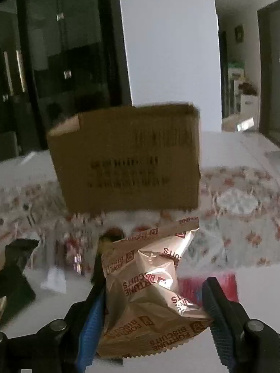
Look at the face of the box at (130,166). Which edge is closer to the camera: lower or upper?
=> upper
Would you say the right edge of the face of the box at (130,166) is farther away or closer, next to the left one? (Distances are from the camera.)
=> closer
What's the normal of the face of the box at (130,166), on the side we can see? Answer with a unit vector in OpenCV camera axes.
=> x=-0.13, y=0.51, z=-0.85
